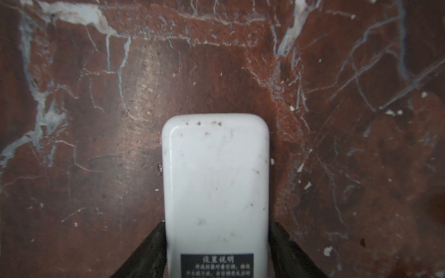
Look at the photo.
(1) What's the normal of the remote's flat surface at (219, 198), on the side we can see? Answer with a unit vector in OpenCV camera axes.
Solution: x=0.04, y=0.06, z=-1.00
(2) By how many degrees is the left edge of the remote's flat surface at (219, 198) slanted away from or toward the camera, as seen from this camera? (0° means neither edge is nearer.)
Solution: 1° toward.
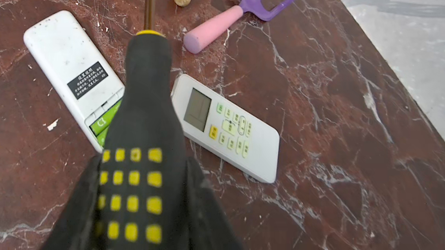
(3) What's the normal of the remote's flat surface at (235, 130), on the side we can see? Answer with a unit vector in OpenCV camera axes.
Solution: x=0.56, y=-0.18, z=-0.81
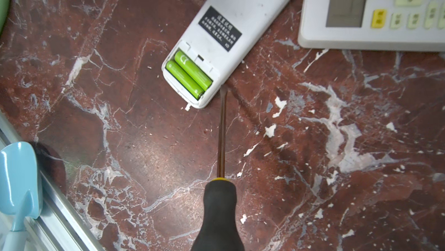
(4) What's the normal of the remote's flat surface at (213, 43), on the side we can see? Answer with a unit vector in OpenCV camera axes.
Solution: x=-0.15, y=-0.12, z=-0.98
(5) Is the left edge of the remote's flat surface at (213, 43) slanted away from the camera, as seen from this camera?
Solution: Yes.
